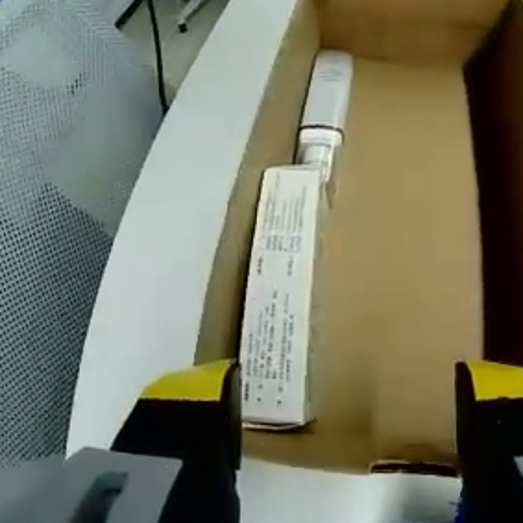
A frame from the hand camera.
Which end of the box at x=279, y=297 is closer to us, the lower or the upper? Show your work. Ends: upper x=290, y=165; lower x=273, y=427
Axis, lower to upper (right, down, forward): [0.10, -0.93, 0.34]
Result: lower
